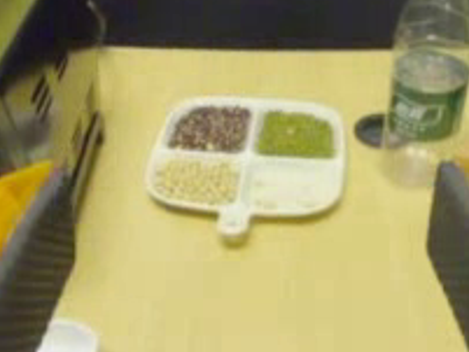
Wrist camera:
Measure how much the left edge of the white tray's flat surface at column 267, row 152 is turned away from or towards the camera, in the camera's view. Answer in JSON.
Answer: {"direction": "away", "degrees": 1}
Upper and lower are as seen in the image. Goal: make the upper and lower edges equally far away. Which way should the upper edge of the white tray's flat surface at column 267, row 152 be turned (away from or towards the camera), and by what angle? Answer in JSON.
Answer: {"turn": "towards", "degrees": 44}
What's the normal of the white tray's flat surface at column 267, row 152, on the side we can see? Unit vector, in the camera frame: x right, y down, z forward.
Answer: x=-0.03, y=-0.67, z=-0.74
